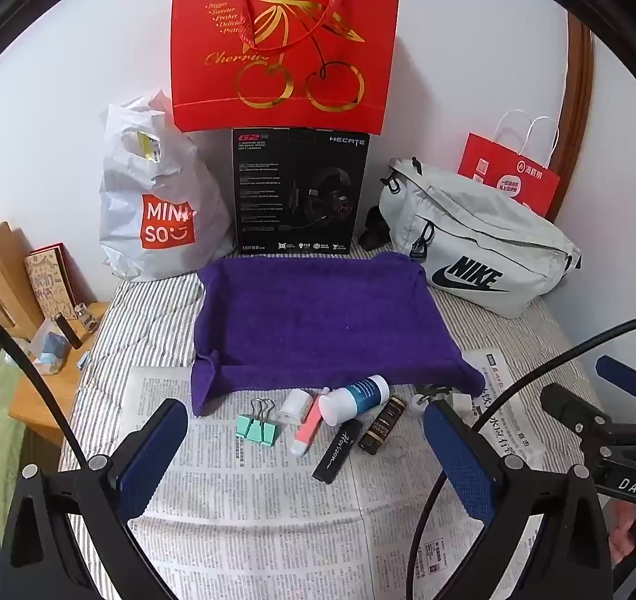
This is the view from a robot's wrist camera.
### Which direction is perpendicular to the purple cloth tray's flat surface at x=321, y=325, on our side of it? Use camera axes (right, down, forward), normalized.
(0.09, -0.71, -0.70)

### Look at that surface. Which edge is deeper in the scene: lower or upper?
Upper.

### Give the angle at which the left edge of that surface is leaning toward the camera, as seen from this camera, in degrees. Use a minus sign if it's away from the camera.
7

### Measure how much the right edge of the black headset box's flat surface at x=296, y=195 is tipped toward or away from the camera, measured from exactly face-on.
Away by 4°.

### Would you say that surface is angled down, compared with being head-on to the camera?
Yes.

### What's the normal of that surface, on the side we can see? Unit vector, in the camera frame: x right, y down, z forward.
(0.12, 0.69, -0.71)

